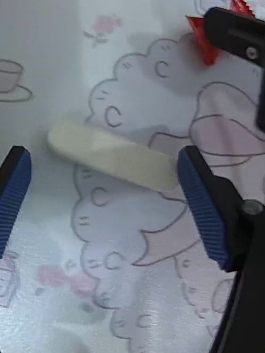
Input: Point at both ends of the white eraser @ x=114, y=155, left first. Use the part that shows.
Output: x=49, y=130 and x=180, y=178
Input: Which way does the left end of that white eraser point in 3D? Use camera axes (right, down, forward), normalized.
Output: x=-0.93, y=-0.34, z=-0.12
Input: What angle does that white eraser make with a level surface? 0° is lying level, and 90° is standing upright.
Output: 2 deg
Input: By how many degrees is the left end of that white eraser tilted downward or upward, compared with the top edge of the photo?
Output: up by 20 deg
